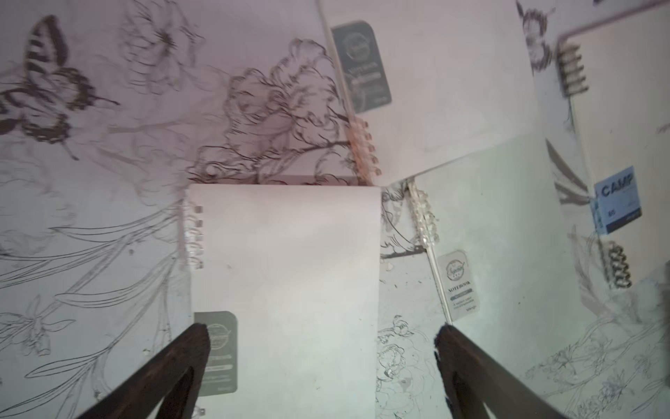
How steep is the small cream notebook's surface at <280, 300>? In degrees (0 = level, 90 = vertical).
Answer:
1 degree
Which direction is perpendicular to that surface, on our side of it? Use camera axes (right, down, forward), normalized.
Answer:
x=0.23, y=0.04, z=-0.97
